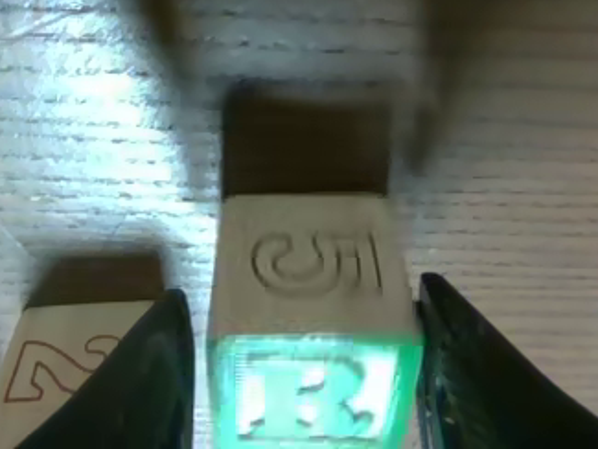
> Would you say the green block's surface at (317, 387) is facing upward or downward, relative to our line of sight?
Downward
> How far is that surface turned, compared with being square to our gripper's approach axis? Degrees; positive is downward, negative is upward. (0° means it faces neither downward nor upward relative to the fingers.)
0
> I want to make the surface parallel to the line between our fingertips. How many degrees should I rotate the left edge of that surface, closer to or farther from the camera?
Turn it 2° farther from the camera
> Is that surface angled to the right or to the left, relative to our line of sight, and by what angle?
6° to the right
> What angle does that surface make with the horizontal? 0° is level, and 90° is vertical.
7°
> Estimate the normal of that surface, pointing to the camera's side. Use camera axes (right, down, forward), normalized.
x=0.05, y=0.57, z=-0.82
